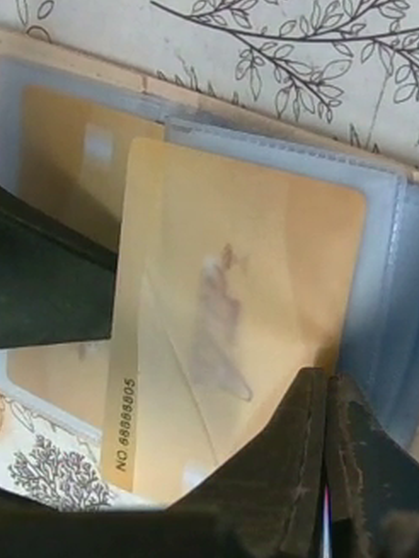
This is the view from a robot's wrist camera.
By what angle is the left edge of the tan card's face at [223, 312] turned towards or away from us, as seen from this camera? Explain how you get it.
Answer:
Normal (right, down, forward): (-0.53, 0.19, -0.83)
Result: Away by 32 degrees
